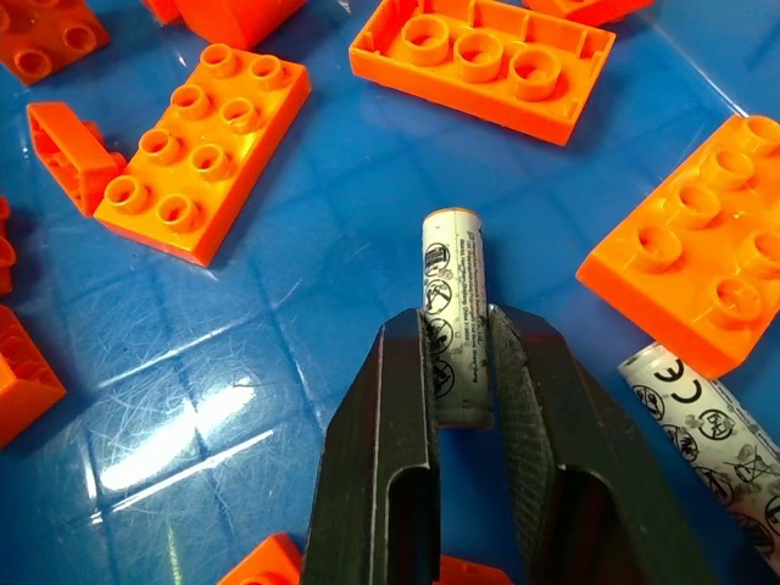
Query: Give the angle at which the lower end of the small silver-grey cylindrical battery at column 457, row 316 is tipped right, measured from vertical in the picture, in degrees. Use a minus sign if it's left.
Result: 3
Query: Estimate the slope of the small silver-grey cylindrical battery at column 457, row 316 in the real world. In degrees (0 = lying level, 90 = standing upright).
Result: 4 degrees
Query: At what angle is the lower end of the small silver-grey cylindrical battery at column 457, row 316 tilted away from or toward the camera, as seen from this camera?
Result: toward the camera by 24 degrees
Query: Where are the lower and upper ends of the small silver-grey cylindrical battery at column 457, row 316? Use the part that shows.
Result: column 462, row 427 and column 451, row 208
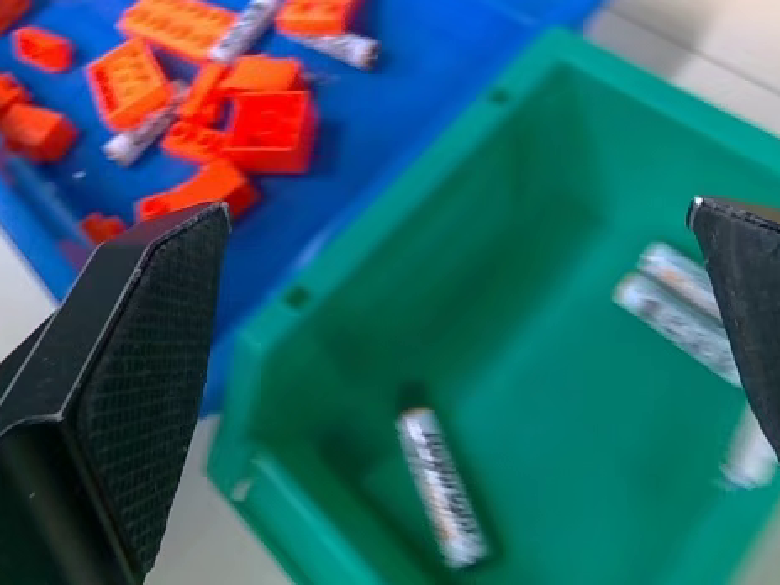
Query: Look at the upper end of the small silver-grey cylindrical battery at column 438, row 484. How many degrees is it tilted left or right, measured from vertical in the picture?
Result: left by 21 degrees
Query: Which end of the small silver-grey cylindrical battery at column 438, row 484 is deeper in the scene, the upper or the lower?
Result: the upper end
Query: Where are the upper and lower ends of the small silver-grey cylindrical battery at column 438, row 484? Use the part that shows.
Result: column 409, row 409 and column 470, row 566
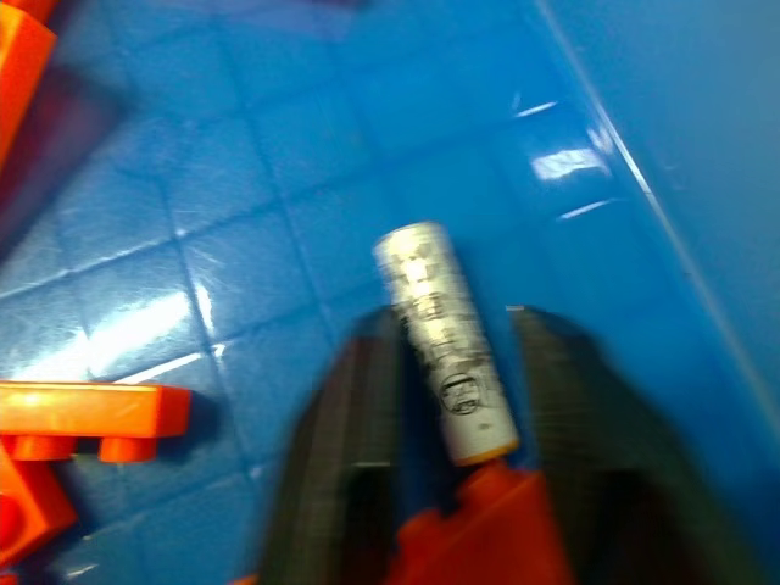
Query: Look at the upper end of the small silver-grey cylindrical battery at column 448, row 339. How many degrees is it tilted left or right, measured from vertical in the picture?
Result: left by 19 degrees
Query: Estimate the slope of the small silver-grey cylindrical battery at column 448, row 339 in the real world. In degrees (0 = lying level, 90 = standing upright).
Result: 5 degrees
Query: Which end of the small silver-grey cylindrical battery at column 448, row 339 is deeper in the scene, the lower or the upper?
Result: the upper end
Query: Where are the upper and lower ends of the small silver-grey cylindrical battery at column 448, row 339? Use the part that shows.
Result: column 409, row 224 and column 489, row 460
